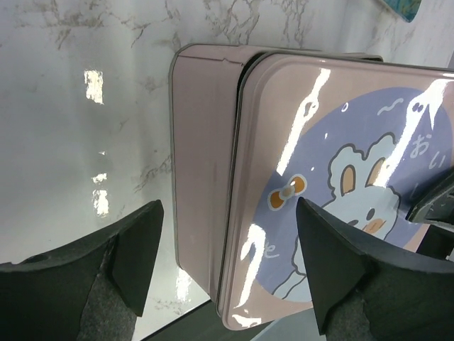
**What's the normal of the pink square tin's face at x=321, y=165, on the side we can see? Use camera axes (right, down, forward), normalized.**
[0.37, 0.43, -0.82]

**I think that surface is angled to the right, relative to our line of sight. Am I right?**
Yes.

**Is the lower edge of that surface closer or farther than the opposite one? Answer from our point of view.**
Farther.

